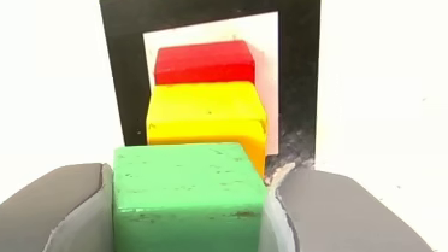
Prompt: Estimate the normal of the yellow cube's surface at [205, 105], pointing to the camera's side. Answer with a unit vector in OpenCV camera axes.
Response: x=0.01, y=-0.93, z=-0.38

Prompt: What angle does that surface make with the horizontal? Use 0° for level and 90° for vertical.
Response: 89°

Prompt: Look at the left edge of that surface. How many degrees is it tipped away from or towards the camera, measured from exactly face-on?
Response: away by 3°

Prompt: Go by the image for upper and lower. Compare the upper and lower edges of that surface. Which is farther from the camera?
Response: upper

